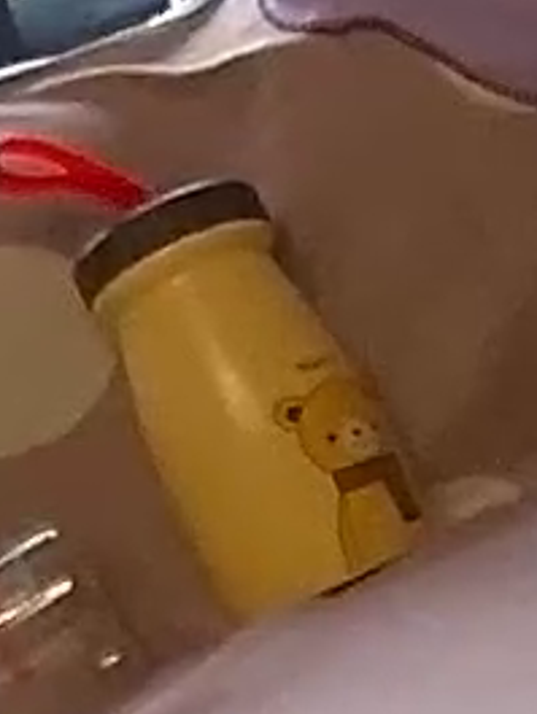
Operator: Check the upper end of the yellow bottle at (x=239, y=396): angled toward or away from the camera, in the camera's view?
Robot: away
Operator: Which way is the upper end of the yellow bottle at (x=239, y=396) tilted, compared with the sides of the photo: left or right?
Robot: left
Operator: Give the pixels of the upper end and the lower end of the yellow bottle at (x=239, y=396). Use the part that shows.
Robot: (x=140, y=205) and (x=338, y=589)
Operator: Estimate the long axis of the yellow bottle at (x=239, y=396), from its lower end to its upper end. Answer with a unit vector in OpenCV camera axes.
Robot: [-0.43, -0.84, 0.34]
